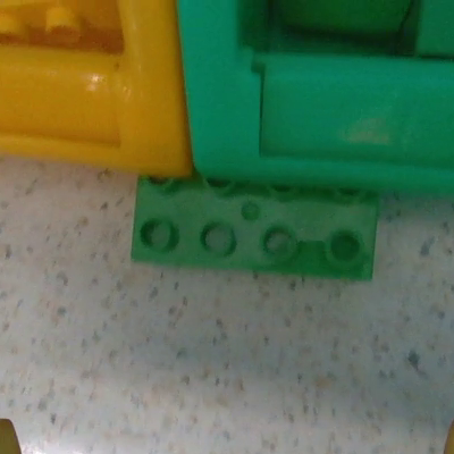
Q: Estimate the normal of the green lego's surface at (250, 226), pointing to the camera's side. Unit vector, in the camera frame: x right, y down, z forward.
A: [-0.18, -0.05, -0.98]
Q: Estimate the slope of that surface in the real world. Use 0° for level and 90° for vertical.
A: 5°.
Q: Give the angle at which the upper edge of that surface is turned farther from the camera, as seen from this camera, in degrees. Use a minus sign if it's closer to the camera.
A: 3
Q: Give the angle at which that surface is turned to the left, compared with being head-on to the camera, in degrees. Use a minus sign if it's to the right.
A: 7
